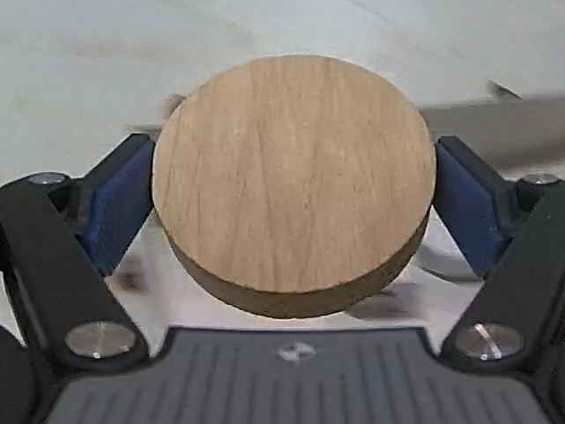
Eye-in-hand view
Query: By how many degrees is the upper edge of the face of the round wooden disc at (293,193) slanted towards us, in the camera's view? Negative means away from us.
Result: -29
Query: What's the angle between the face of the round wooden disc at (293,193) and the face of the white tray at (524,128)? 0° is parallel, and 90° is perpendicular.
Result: 73 degrees.
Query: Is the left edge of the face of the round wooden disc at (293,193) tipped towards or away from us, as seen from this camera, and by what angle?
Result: 2 degrees away.
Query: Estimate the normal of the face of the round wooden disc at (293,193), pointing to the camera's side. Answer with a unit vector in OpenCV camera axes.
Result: [-0.04, -0.46, -0.89]
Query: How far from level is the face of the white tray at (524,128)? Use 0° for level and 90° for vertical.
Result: 79 degrees.
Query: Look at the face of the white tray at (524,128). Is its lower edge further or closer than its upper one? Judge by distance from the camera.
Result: Further.
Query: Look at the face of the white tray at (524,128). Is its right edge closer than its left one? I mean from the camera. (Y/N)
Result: N
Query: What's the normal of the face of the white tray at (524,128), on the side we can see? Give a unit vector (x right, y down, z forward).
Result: [0.36, 0.64, -0.67]
